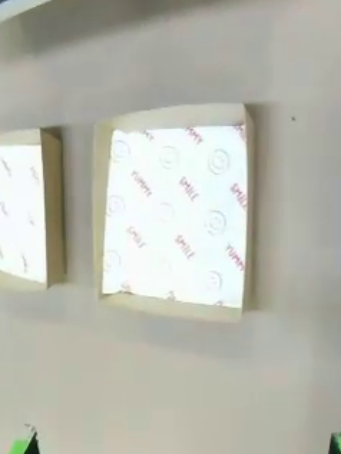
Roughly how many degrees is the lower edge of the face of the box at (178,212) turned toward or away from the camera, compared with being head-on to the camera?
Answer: Away by 1°
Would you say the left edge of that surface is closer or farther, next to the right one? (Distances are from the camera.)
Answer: Farther
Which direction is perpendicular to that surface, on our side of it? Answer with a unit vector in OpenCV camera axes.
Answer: [-0.57, 0.04, -0.82]
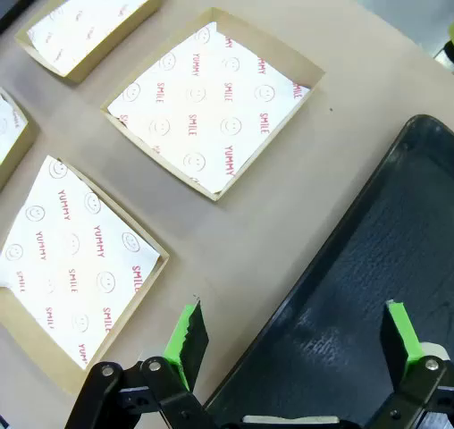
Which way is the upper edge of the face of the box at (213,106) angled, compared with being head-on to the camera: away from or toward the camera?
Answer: Away
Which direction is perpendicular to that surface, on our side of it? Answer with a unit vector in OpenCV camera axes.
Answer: [-0.04, -0.18, -0.98]
